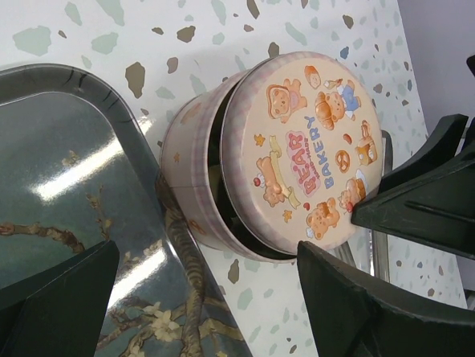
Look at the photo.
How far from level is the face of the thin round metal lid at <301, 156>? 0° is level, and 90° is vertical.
4 degrees.
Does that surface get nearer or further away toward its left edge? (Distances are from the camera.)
Nearer.
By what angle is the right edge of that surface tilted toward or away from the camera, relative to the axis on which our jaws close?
Away from the camera by 29 degrees.
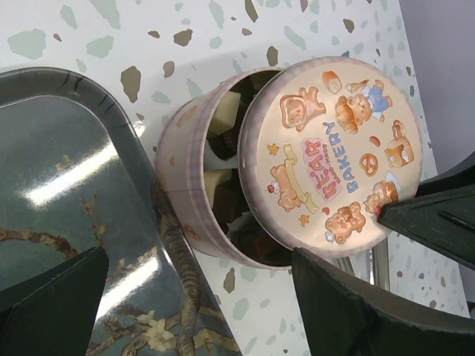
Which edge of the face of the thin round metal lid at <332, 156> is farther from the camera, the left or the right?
The right edge.
